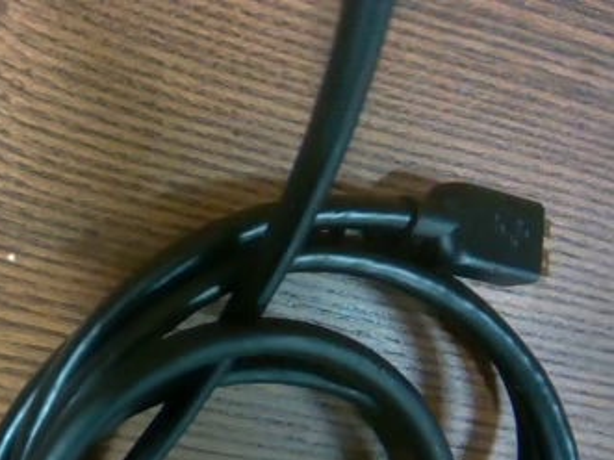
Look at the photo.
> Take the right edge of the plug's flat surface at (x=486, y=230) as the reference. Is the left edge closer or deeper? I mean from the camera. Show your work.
Normal (right, down, forward): (0.58, -0.18, -0.79)
Result: closer
